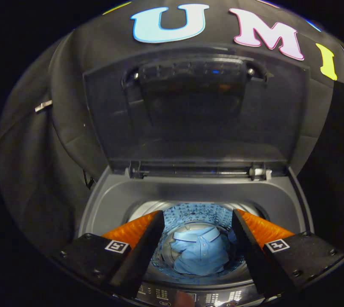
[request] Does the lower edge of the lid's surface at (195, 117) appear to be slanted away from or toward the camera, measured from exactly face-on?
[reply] Away
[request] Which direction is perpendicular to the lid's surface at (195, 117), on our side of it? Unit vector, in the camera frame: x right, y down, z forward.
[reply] x=-0.17, y=0.55, z=-0.82
